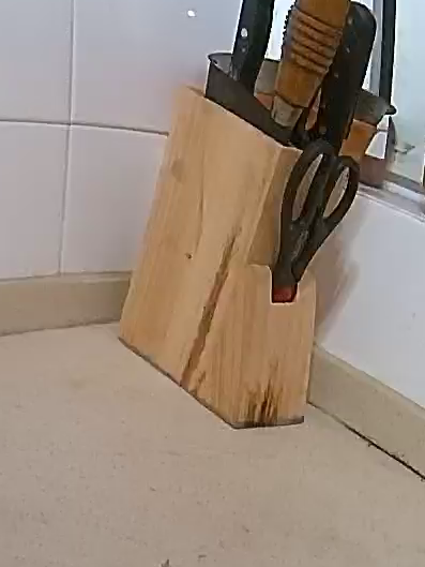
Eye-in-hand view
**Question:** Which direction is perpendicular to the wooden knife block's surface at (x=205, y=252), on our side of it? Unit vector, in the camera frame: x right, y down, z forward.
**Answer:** [-0.75, 0.00, -0.66]

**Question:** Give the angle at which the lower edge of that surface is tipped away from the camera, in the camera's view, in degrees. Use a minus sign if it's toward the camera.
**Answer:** -1

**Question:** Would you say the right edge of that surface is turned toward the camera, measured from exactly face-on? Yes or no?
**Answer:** yes

